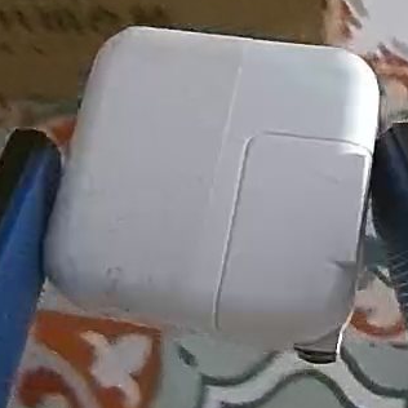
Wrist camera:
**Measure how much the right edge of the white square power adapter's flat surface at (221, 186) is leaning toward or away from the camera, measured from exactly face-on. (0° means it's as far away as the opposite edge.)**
Toward by 5 degrees.

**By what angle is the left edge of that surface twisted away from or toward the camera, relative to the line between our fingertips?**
Away by 6 degrees.

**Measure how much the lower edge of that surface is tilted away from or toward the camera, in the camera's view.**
Toward by 11 degrees.

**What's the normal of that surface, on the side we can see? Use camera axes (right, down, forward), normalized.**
(-0.11, -0.16, -0.98)

